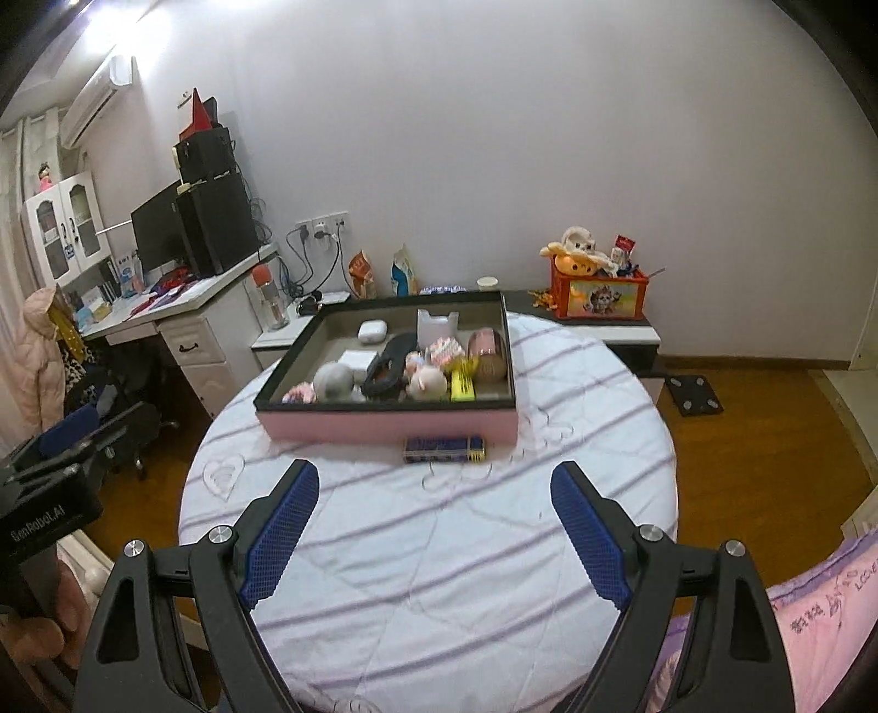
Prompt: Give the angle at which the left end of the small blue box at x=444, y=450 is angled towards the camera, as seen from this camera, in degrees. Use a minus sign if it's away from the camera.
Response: -8

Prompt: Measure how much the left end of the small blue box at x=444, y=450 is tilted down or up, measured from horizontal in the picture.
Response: Down by 2°

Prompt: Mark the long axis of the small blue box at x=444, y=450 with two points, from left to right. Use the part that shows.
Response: x=403, y=451 and x=485, y=449

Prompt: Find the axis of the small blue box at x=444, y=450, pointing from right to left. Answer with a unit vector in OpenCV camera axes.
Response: x=-0.99, y=0.07, z=0.14

